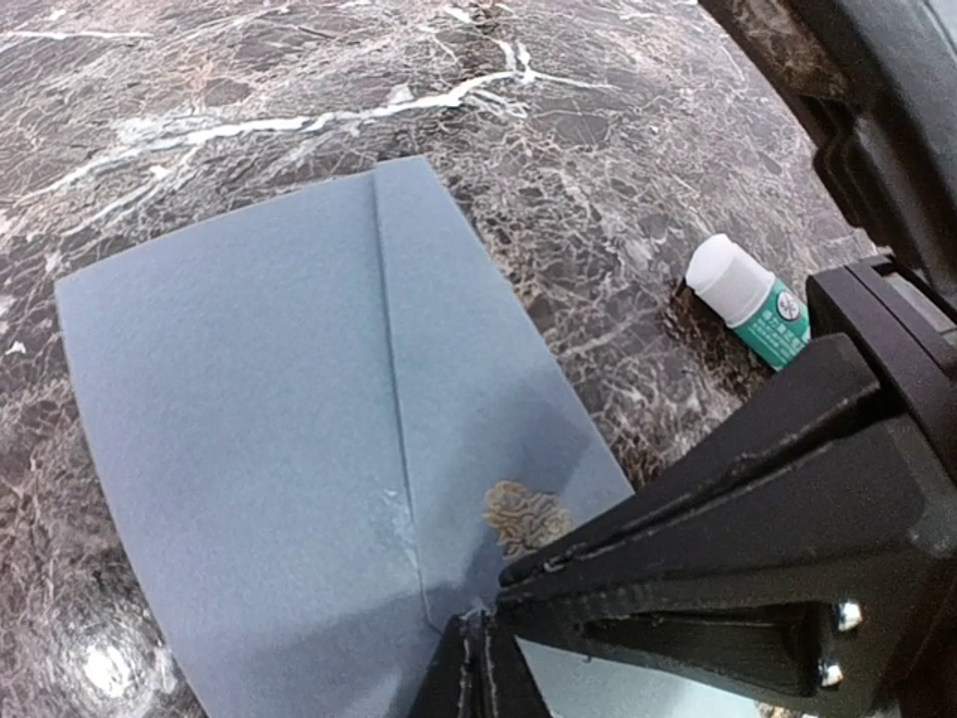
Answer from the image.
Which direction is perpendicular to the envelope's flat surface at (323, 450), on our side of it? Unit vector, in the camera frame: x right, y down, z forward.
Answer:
x=0.28, y=-0.40, z=-0.87
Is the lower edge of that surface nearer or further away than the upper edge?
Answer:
Nearer.
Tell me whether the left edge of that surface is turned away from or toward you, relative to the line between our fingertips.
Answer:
Toward me.
